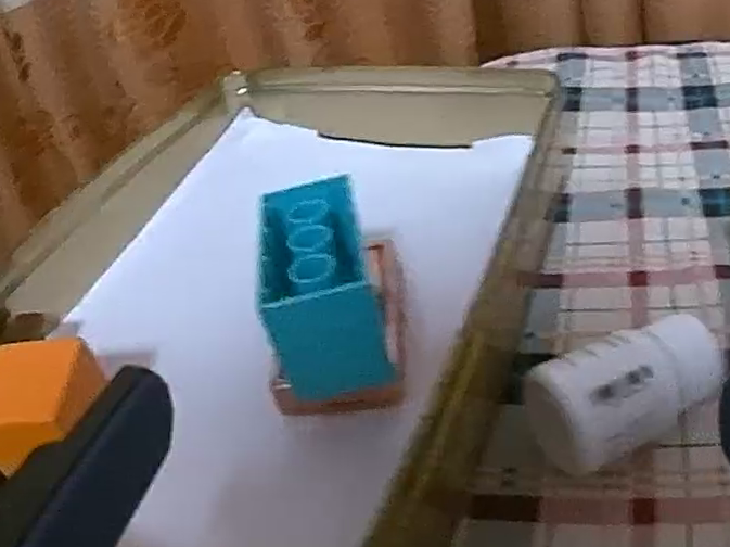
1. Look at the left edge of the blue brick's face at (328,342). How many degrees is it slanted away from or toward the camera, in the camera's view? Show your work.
Normal (right, down, forward): x=0.19, y=0.54, z=-0.82
Result: 10 deg toward the camera
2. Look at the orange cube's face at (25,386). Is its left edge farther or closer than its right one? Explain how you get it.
Normal (right, down, forward): x=-0.16, y=-0.76, z=-0.63
Result: farther
